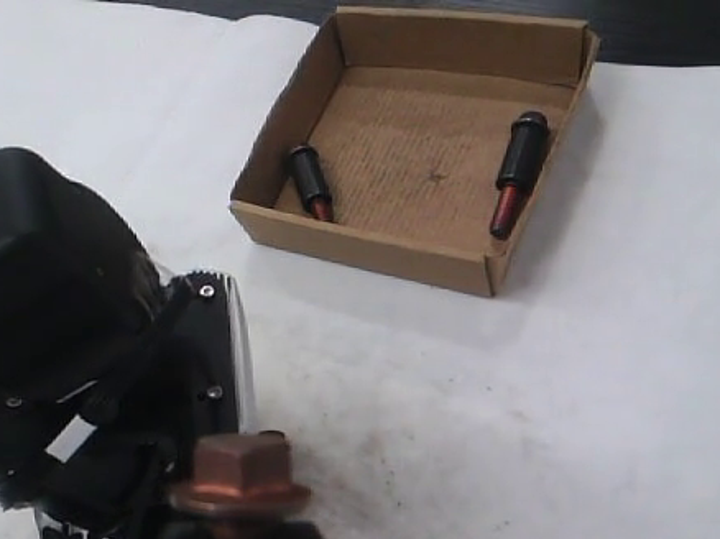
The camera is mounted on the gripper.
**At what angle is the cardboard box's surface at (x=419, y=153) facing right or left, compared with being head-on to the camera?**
12° left.

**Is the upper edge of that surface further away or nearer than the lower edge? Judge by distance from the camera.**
Further away.

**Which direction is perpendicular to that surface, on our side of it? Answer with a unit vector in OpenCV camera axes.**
[-0.22, -0.52, -0.83]

